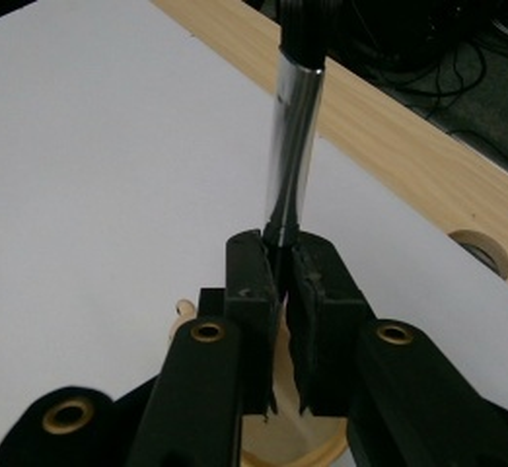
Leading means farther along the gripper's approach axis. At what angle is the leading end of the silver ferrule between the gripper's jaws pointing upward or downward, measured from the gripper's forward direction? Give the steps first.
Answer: Ends: lower (281, 246); upper (302, 54)
Axis, upper to lower (right, down, forward): (-0.05, 0.78, 0.63)
Fingers: (-0.05, -0.31, 0.95)
Result: 69° down
